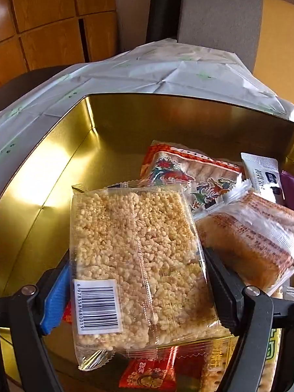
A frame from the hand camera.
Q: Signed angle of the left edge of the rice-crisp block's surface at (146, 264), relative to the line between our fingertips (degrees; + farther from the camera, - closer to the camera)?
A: -1
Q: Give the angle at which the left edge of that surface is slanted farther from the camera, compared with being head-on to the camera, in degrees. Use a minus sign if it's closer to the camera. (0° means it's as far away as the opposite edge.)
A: -4
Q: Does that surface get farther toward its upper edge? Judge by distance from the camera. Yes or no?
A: yes
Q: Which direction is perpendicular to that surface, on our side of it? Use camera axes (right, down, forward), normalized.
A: x=0.06, y=-0.65, z=-0.75
